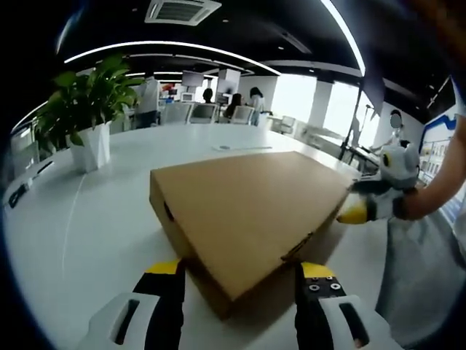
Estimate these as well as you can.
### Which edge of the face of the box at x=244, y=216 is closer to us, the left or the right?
The left edge.

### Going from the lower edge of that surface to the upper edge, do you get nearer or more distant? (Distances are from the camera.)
More distant.

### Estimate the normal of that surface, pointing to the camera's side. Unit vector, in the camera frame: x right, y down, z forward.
x=0.16, y=-0.87, z=-0.47

